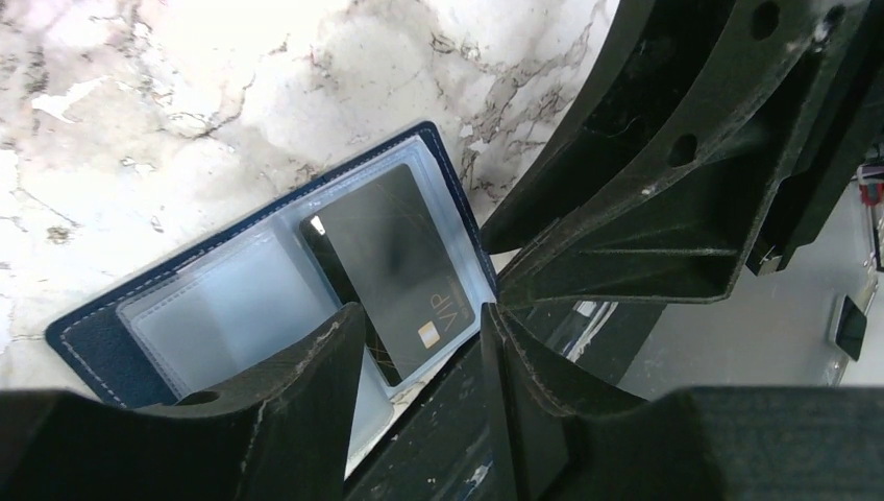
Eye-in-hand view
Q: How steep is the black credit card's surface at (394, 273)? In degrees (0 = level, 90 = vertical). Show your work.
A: Normal (right, down, forward): x=0.56, y=0.08, z=-0.82
Up: x=0.57, y=0.09, z=-0.82
Result: 1°
